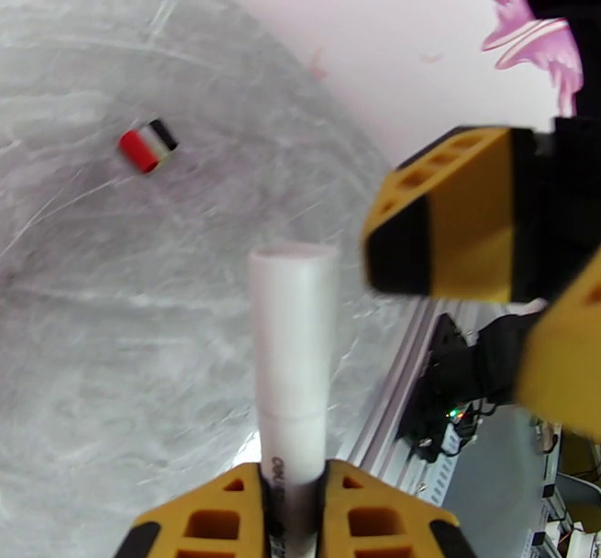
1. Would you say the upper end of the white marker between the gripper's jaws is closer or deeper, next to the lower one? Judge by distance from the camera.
Closer.
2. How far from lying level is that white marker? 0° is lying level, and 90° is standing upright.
33 degrees.
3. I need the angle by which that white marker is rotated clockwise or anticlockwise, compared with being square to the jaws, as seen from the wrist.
1 degree clockwise.
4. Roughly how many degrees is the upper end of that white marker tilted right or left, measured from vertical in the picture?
1 degree right.
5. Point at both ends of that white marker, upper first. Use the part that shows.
[295, 243] and [290, 557]
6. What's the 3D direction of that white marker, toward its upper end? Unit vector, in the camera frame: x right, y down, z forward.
x=0.02, y=-0.97, z=-0.26
